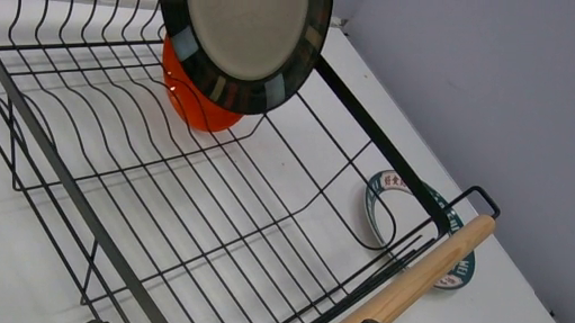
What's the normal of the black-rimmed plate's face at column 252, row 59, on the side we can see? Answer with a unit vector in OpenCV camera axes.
(-0.46, 0.27, -0.85)
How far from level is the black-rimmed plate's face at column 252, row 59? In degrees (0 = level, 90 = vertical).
84 degrees
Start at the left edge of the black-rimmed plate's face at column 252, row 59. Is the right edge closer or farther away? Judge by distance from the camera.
closer
